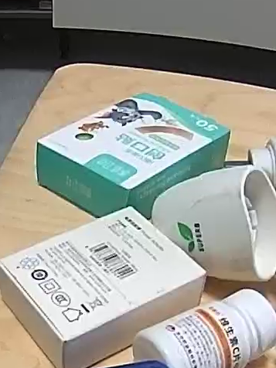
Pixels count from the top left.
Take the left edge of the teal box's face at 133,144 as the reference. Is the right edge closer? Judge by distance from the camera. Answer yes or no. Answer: no
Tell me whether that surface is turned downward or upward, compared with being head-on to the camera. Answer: up
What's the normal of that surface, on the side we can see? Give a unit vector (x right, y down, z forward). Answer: (0.09, -0.81, -0.57)
